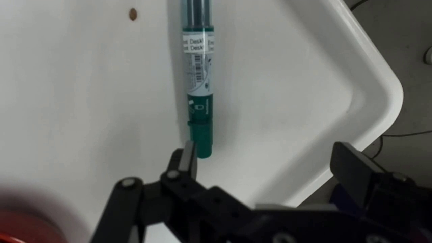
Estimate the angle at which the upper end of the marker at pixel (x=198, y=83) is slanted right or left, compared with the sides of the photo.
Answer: Left by 1°
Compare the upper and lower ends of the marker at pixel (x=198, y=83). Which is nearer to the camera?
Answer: Upper
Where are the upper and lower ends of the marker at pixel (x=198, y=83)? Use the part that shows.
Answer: (x=196, y=0) and (x=200, y=158)
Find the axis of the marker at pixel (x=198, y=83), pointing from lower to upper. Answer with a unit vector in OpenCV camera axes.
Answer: (0.00, -0.93, -0.36)
